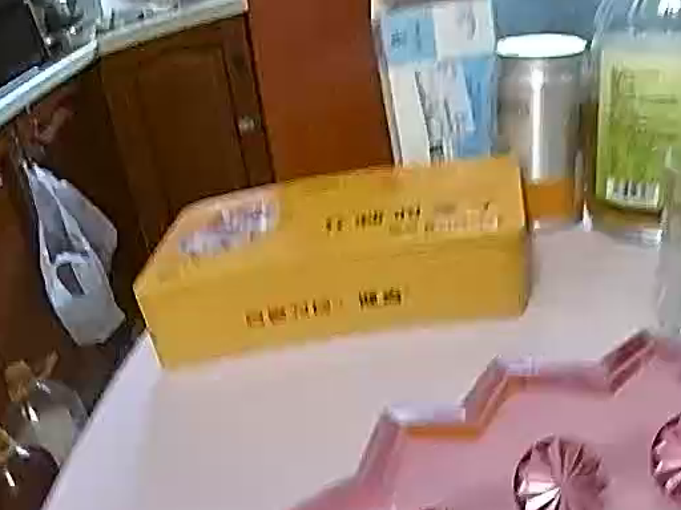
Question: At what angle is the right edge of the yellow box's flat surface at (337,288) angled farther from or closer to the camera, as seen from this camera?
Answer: Closer to the camera by 8°

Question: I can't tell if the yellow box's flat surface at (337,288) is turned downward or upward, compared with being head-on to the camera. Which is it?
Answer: Downward

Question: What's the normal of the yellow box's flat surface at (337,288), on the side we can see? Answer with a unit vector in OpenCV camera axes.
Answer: x=-0.13, y=0.34, z=-0.93

